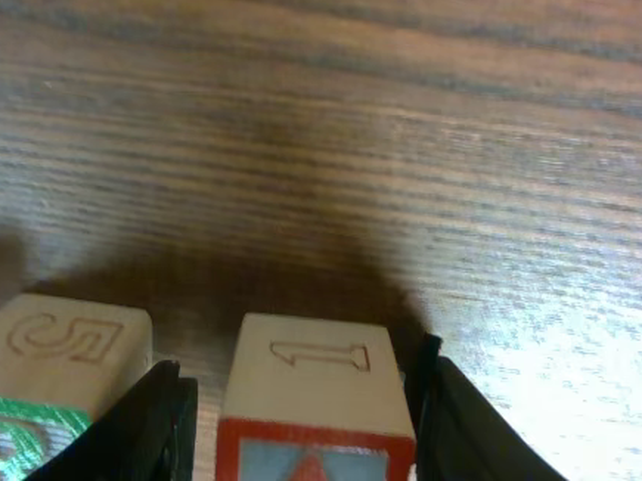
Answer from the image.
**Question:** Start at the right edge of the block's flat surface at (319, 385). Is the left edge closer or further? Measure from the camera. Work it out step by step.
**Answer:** Normal (right, down, forward): (0.11, -0.91, -0.39)
Result: Closer.

